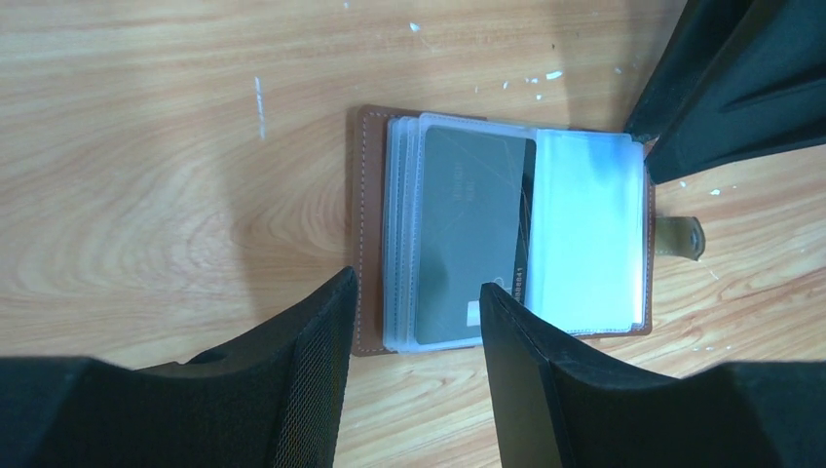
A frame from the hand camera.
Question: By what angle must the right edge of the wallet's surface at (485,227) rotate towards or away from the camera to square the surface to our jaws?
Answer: Turn it 23 degrees towards the camera

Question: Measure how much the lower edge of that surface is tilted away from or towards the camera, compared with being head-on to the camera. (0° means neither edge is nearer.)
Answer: 5 degrees away

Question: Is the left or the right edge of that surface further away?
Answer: Right

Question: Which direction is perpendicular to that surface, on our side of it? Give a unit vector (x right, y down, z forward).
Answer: x=0.36, y=0.09, z=-0.93

